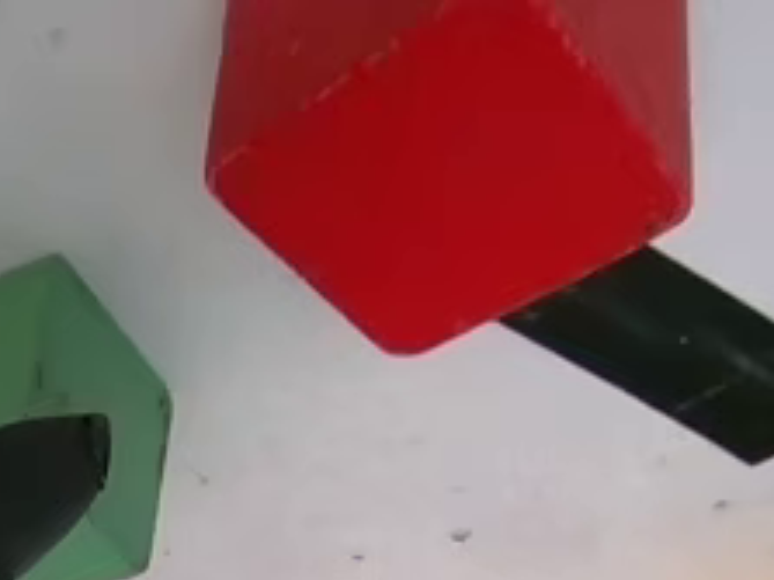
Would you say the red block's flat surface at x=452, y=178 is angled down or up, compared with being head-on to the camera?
down

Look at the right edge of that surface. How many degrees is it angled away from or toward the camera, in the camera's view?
2° toward the camera

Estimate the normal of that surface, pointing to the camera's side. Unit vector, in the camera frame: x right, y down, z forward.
(-0.05, 0.74, -0.67)

